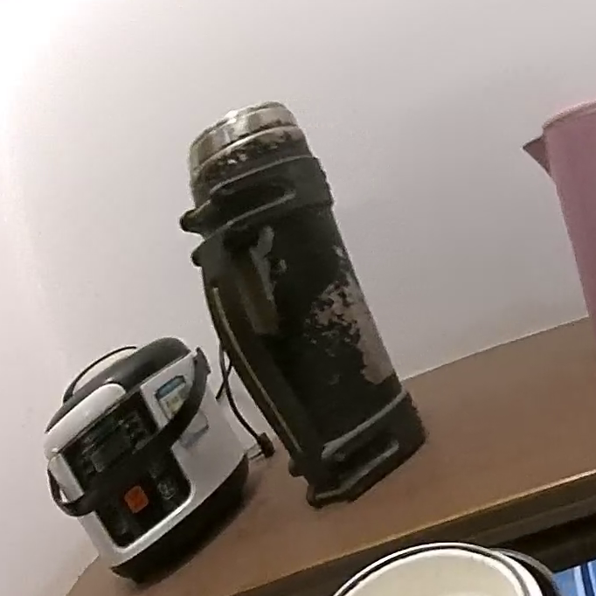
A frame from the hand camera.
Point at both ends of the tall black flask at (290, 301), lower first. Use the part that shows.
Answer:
(372, 487) and (231, 112)
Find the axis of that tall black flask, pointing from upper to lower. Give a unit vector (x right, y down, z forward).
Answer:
(0.40, 0.92, -0.02)
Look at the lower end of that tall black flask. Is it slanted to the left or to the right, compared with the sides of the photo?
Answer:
Right
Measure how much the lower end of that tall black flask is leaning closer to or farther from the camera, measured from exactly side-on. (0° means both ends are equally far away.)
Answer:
1 degree closer
